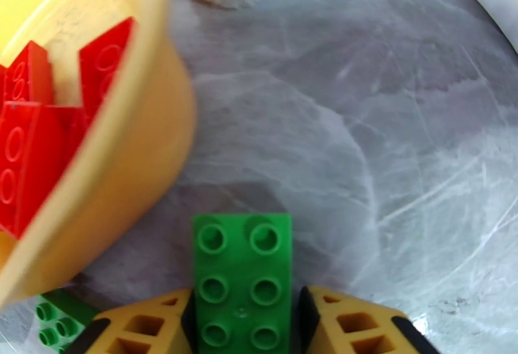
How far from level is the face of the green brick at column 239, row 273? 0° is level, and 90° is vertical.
3 deg.
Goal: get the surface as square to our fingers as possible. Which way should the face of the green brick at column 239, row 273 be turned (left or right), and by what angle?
Turn it 6 deg right.
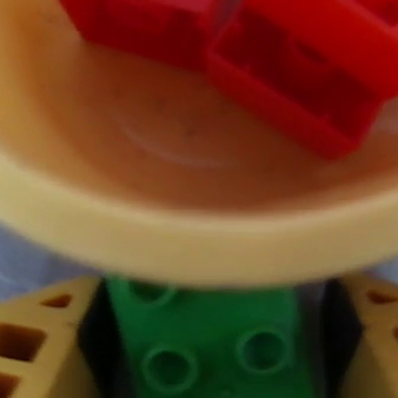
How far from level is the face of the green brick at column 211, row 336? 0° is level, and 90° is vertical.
2 deg.
